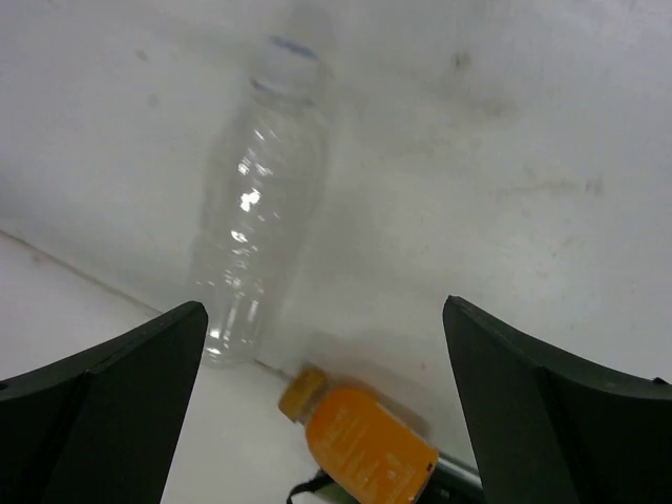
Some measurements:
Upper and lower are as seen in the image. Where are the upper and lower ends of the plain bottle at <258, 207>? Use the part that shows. <296, 42> and <223, 364>
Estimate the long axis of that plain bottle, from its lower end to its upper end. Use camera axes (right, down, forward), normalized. [0.29, -0.82, -0.50]
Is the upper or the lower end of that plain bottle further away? Lower
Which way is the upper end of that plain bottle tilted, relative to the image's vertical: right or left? Right
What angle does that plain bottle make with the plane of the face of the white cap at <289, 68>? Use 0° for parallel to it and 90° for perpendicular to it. 0 degrees
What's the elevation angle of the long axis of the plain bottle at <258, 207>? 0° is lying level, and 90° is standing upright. 0 degrees
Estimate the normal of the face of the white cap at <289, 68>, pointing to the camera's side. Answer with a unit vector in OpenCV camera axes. [-0.30, 0.42, -0.86]
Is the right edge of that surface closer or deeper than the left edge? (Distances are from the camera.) Closer
